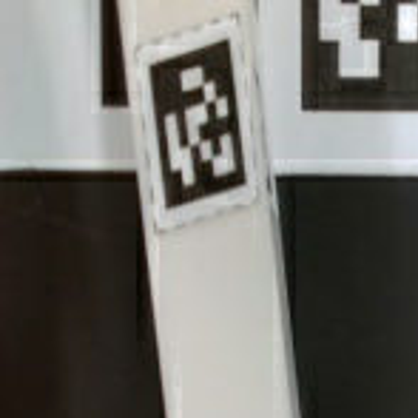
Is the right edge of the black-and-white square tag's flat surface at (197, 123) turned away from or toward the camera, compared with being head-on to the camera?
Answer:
toward
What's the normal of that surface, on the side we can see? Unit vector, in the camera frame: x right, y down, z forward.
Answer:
x=-0.20, y=-0.07, z=-0.98
